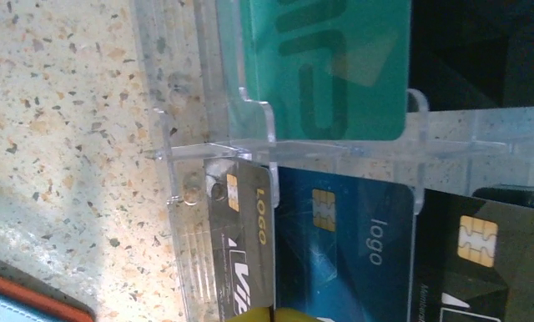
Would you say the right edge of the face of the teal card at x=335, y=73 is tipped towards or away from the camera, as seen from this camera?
towards
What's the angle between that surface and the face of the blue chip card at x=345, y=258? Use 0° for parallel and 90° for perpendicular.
2 degrees
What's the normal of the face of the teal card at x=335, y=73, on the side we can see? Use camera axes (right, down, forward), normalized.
x=-0.71, y=0.14, z=-0.69
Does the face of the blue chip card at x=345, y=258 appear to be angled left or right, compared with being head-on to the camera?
left
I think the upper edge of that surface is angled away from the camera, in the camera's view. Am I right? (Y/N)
N
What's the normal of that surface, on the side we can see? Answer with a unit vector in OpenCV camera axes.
x=-0.73, y=0.13, z=-0.67
